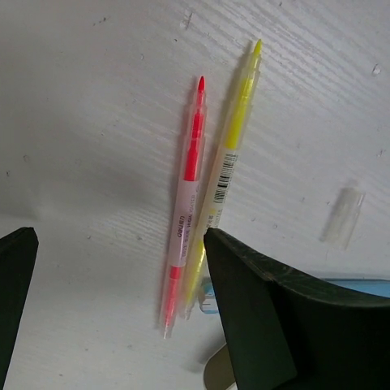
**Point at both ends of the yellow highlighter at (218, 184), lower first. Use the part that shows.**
(179, 316) and (260, 40)

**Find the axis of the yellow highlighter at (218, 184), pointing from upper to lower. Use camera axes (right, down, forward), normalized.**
[-0.24, 0.92, 0.32]

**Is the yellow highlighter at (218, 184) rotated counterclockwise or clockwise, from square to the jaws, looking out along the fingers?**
clockwise

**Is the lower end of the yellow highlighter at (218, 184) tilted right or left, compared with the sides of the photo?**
left

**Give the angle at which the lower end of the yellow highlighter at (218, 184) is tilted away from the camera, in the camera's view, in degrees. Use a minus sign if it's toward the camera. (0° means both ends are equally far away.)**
19

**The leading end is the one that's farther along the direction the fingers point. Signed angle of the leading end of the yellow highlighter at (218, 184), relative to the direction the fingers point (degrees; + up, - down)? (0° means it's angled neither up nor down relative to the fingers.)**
61

